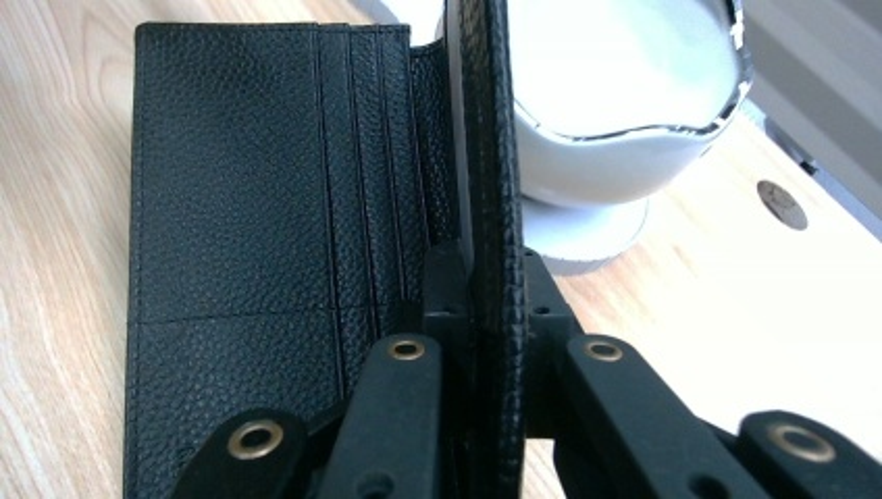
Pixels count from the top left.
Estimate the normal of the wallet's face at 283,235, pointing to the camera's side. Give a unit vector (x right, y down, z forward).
(0.13, -0.23, -0.97)
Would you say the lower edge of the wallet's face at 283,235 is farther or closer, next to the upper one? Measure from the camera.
Closer.
